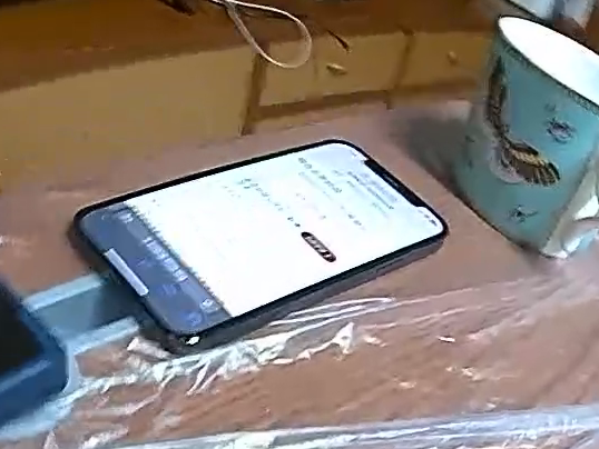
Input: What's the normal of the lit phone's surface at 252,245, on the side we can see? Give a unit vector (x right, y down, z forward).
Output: (0.27, -0.76, -0.60)
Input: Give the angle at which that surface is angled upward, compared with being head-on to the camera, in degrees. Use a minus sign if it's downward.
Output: 49
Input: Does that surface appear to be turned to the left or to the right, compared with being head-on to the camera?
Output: Right.
